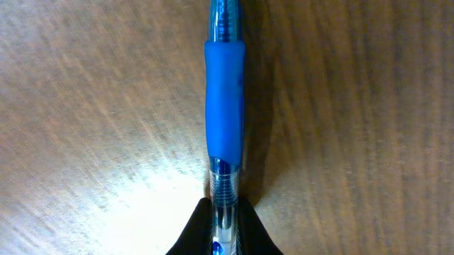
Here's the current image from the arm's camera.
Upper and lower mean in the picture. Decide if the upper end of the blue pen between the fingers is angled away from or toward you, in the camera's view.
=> Toward.
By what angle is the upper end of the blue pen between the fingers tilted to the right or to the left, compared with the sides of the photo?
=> 0 deg.
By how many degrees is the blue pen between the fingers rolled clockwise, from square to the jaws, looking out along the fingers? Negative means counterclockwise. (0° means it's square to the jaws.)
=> 0
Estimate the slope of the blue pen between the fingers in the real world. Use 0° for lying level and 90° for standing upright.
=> 7 deg.
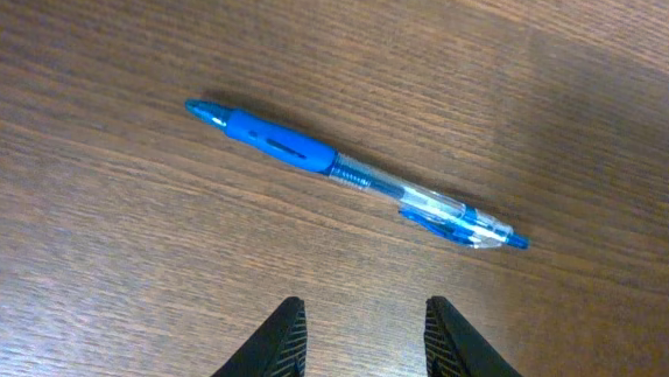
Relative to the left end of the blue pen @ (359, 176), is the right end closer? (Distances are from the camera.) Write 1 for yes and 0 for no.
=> 0
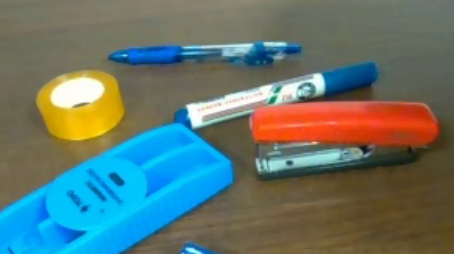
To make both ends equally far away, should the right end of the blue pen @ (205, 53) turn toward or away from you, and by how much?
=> Turn it 7 deg away from me.
